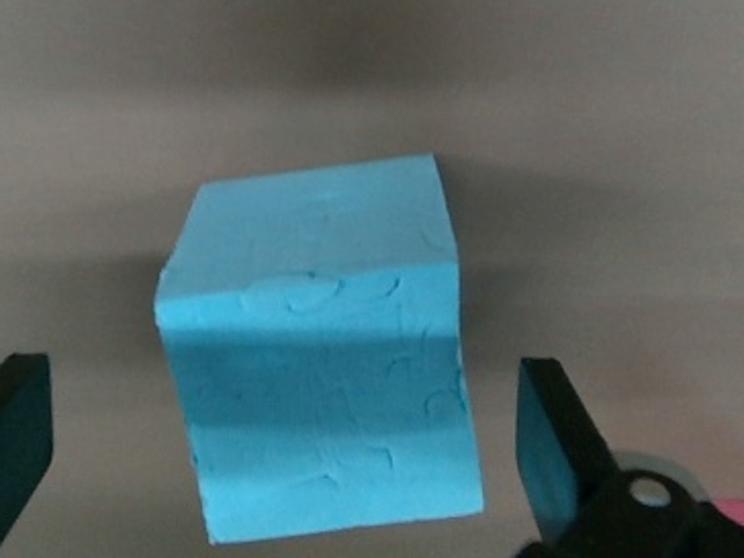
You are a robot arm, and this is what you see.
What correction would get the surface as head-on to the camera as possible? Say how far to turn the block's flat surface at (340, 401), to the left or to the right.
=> 0 degrees.
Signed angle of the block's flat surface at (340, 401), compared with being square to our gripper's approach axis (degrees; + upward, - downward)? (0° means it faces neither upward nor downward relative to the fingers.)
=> -10
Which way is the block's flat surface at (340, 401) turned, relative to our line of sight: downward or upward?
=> Down.
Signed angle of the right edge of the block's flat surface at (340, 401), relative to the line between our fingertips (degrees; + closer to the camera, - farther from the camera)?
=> 0
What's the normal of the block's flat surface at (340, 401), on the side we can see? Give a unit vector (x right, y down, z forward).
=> (0.03, 0.49, -0.87)
